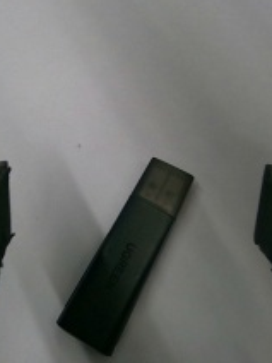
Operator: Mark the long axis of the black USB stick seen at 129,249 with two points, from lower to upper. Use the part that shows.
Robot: 82,340 and 172,166
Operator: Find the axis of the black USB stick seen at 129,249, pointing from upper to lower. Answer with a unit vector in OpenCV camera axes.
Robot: x=-0.45, y=0.84, z=-0.30
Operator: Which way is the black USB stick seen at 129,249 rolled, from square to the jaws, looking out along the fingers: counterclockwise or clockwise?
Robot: Clockwise.
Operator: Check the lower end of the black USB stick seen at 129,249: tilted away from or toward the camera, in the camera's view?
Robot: Toward the camera.
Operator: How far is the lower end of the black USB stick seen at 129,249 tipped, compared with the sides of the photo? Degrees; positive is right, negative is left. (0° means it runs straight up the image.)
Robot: -27
